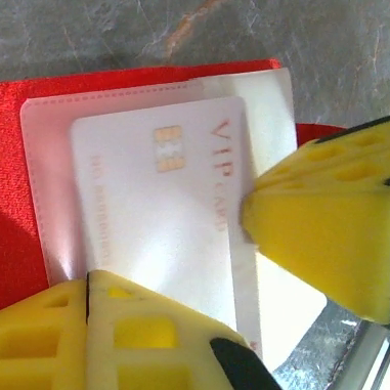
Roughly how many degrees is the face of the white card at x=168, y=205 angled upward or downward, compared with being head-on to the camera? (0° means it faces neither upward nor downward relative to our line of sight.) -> 8° down
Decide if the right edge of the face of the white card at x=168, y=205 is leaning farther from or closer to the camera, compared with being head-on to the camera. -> farther
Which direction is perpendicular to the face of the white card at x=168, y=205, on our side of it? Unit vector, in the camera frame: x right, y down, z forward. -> [0.72, 0.08, -0.69]
